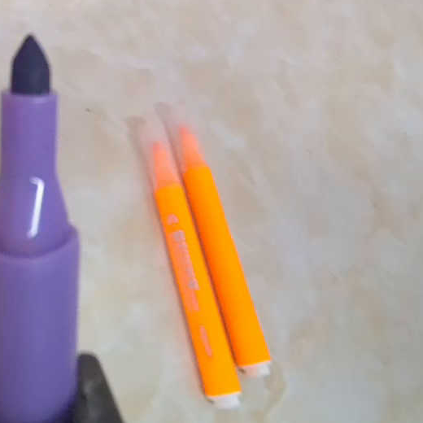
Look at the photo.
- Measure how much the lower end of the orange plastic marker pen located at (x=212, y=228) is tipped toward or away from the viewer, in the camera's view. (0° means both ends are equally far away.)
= 13° toward the viewer
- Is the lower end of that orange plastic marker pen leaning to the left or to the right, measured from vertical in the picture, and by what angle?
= 17° to the right
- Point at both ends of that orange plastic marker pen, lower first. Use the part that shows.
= (x=257, y=376) and (x=173, y=100)
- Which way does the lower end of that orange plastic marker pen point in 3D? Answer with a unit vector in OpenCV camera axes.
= [0.27, 0.93, -0.24]
